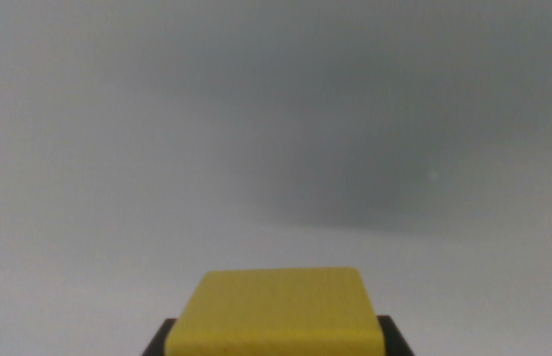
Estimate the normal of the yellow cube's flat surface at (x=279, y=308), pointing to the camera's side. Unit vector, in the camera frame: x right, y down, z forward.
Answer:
x=-0.03, y=-0.97, z=-0.23
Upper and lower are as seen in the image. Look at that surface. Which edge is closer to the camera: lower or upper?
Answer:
lower
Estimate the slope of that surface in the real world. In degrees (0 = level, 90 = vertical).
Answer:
84 degrees
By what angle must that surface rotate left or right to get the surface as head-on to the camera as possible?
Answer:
turn it right by 4 degrees
